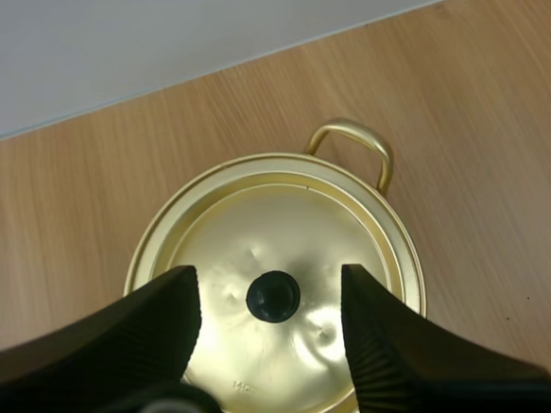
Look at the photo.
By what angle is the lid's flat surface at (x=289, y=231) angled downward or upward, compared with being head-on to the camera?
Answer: Up by 8°.
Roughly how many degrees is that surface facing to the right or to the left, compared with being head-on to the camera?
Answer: 0°.
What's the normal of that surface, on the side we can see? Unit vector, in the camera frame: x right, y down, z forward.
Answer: x=-0.04, y=-0.21, z=-0.98
